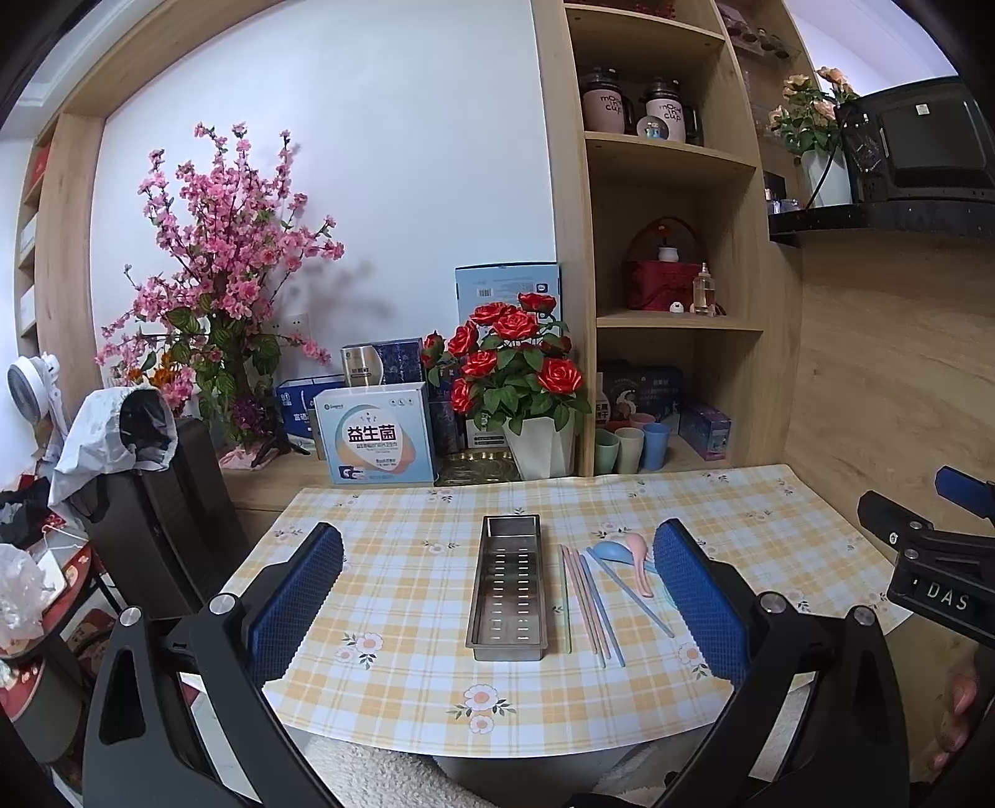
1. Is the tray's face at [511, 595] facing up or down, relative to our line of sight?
up
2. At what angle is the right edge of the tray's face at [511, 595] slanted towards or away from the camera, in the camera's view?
3 degrees towards the camera
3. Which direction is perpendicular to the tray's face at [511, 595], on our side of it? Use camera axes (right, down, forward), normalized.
[-0.06, -0.95, -0.31]
